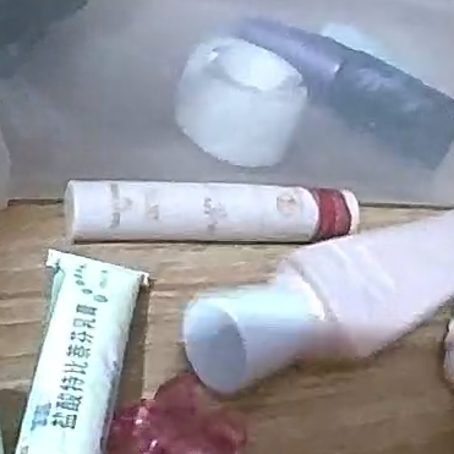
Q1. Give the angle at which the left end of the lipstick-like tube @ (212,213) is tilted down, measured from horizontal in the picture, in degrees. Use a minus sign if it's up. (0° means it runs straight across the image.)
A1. -2

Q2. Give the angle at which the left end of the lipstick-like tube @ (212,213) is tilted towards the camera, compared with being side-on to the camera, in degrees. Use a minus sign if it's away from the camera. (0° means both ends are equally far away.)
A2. 26

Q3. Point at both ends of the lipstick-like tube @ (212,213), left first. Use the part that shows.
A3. (63,211) and (360,220)

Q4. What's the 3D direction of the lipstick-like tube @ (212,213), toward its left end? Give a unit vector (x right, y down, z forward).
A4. (-0.90, -0.01, -0.44)

